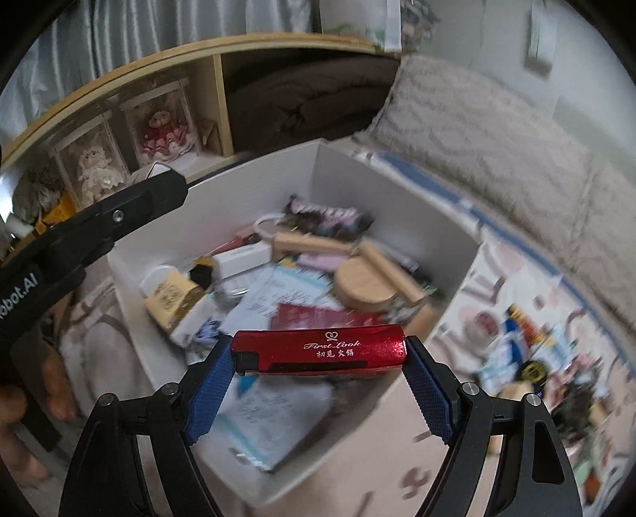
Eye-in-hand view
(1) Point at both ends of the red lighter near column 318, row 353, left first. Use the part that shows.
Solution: column 231, row 354 and column 406, row 346
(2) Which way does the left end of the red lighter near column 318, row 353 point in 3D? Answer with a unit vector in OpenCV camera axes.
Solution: [-1.00, 0.04, -0.02]
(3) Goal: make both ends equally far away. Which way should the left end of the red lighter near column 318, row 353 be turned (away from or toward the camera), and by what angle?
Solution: Turn it away from the camera by 1 degree
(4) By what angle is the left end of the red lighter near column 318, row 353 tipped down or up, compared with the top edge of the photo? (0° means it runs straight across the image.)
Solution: Down by 3 degrees
